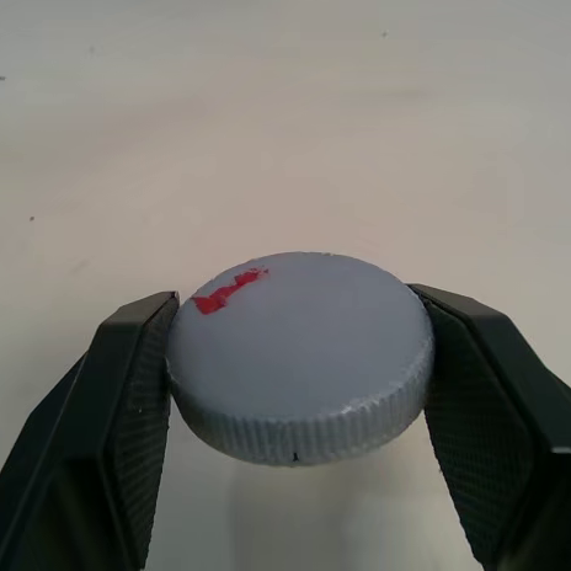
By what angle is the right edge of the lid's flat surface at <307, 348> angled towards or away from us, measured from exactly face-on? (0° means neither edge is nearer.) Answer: Towards us by 1°.
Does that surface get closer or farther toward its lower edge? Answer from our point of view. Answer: Closer.
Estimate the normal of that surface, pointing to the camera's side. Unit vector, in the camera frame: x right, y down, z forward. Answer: [-0.04, -0.78, -0.63]
